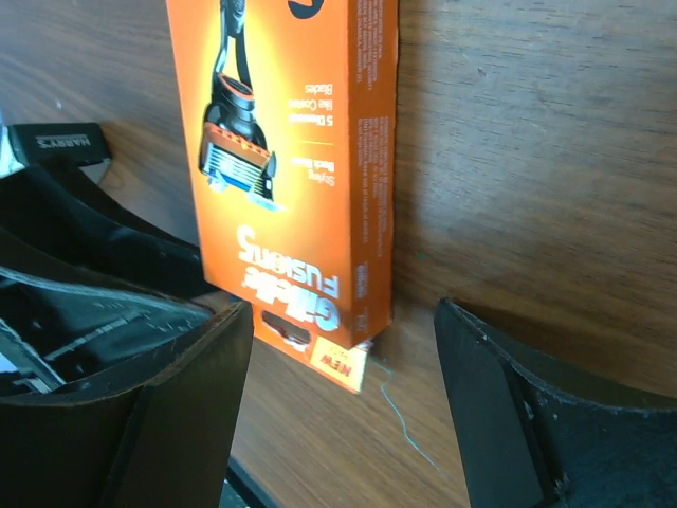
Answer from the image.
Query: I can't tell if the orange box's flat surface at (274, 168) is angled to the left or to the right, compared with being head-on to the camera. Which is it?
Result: left
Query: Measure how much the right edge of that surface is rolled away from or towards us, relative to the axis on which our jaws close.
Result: towards by 40°
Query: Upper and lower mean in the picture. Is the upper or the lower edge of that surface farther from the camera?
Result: lower
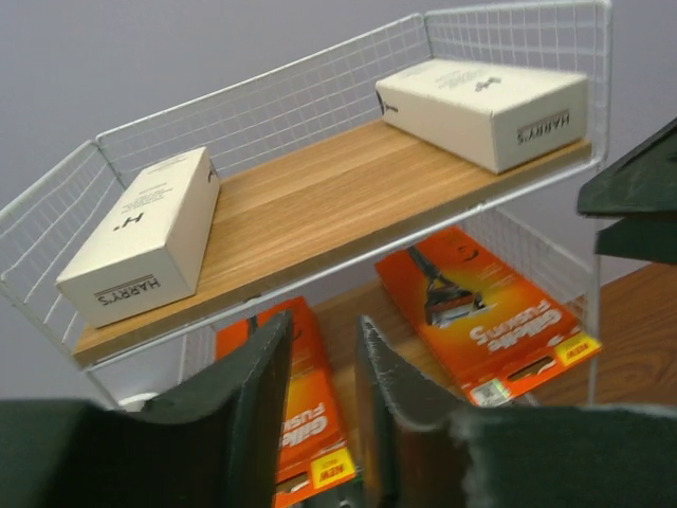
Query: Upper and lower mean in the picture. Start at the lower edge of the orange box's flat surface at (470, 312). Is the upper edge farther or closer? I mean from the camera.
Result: farther
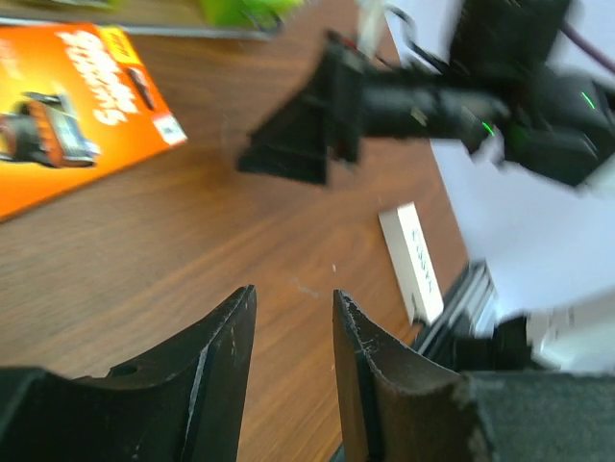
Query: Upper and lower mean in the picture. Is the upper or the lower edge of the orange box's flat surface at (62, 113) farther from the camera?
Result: upper
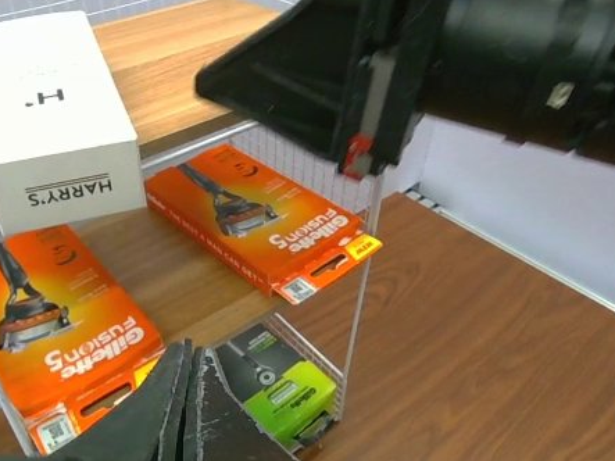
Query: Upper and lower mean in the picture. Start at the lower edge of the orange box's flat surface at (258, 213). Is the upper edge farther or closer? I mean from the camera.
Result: farther
